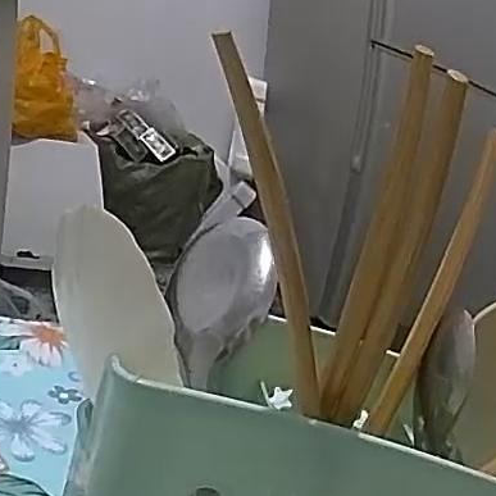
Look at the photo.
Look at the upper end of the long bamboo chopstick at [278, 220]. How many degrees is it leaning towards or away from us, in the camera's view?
Towards us by 7 degrees.
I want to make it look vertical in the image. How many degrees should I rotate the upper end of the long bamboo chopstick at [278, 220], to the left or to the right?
Turn it to the right by 13 degrees.
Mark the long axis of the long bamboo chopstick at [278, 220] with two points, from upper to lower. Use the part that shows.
[220, 30] and [312, 416]
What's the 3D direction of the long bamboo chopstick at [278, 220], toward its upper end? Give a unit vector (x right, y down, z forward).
x=-0.19, y=-0.97, z=-0.14
